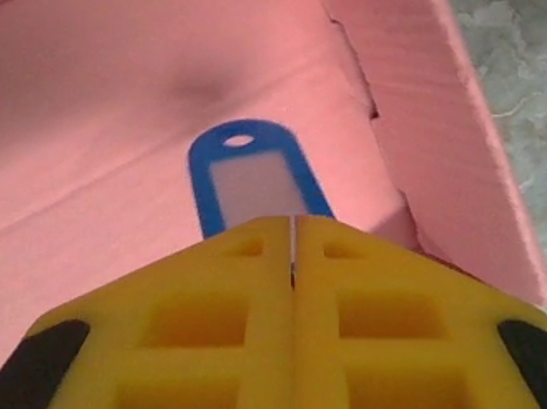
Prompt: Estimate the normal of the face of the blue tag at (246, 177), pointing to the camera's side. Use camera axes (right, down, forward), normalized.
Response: (-0.13, -0.78, -0.62)

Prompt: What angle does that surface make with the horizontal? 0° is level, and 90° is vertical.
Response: 75 degrees

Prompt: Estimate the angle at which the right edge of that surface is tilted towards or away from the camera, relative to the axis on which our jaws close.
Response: 7 degrees towards the camera

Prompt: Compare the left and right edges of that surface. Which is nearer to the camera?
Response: the right edge

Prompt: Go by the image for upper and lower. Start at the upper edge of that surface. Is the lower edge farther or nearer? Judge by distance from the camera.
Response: nearer

